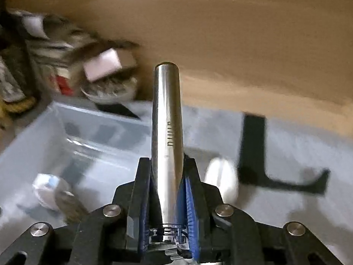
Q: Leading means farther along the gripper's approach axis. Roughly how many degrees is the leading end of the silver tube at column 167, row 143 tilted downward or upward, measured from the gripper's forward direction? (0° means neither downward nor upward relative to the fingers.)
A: 37° upward
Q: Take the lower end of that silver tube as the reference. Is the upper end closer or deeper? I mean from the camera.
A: deeper
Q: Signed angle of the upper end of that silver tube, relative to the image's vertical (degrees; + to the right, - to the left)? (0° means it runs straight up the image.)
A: 0
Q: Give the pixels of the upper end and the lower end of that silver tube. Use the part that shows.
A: column 167, row 62 and column 167, row 224
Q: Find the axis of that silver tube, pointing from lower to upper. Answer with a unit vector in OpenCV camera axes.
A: [-0.02, -0.84, 0.54]
